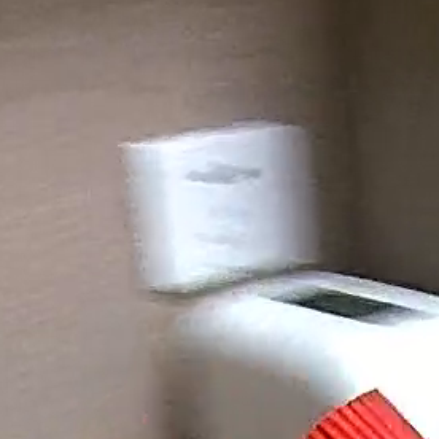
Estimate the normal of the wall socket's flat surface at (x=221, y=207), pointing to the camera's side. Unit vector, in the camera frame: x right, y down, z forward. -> (0.45, 0.04, -0.89)
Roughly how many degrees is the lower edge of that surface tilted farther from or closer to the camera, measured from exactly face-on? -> Farther from the camera by 2°.
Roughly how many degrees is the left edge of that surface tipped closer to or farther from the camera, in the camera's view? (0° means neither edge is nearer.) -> Closer to the camera by 27°.
